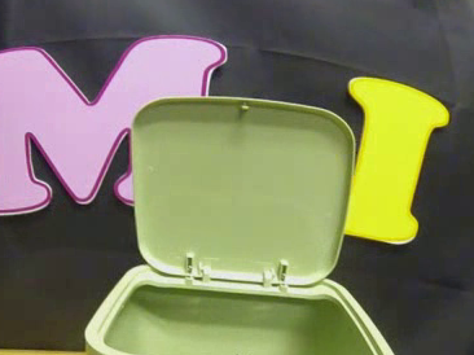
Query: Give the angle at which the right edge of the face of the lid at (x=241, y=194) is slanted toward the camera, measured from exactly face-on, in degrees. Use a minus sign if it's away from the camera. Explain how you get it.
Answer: Normal (right, down, forward): x=0.02, y=0.13, z=-0.99
Result: -2
